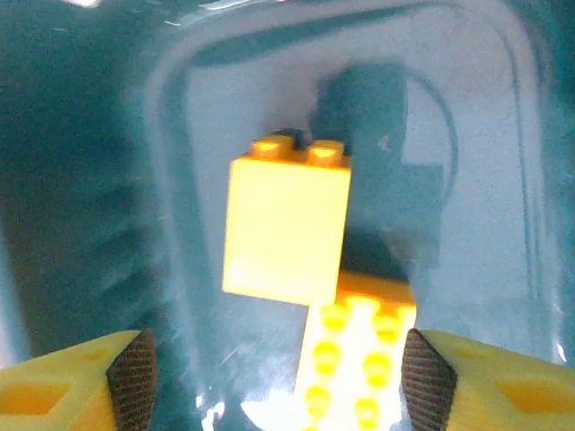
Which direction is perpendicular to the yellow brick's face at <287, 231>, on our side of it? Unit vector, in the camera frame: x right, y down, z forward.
[-0.16, 0.25, -0.96]
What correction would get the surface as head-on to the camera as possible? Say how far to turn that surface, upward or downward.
Turn it upward by 16°
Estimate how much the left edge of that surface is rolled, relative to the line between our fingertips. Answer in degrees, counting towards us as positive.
-11
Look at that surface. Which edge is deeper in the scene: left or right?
The left edge
